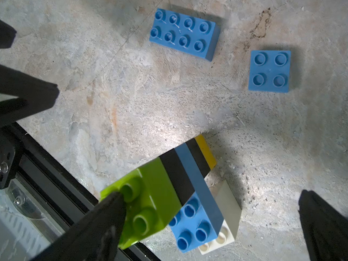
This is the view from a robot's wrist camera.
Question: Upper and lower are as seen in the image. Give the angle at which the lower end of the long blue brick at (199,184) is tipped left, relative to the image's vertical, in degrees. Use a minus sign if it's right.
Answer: -25

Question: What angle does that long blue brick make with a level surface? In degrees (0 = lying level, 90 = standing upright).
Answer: 8°

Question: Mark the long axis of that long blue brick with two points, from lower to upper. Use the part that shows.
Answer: (221,231) and (180,144)

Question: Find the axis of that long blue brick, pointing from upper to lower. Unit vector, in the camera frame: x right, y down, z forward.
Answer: (0.45, 0.87, -0.20)

